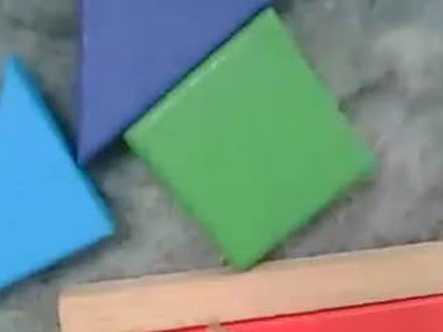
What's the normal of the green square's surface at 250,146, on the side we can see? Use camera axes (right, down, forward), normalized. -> [0.14, 0.14, -0.98]
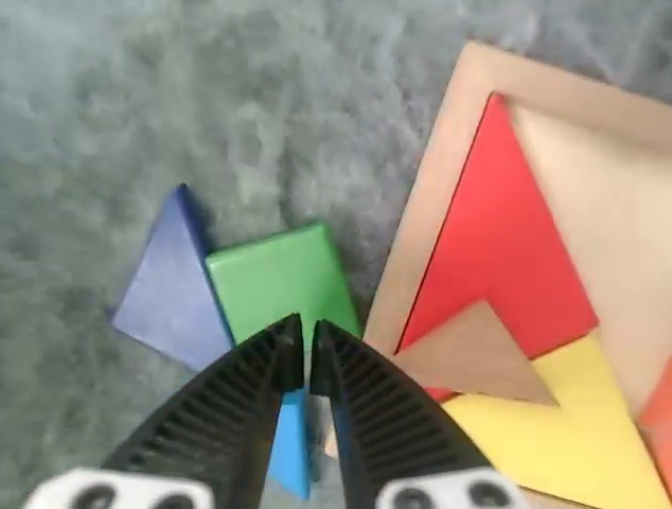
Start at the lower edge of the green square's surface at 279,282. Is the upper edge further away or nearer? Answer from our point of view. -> Nearer.
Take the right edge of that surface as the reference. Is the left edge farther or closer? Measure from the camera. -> Farther.
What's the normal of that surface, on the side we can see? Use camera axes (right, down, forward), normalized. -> [-0.07, 0.26, -0.96]
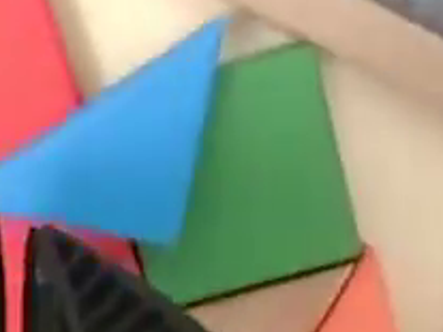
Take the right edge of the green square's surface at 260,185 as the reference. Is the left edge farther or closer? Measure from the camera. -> Closer.
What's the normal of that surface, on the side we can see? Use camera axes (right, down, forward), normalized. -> [0.27, 0.16, -0.95]
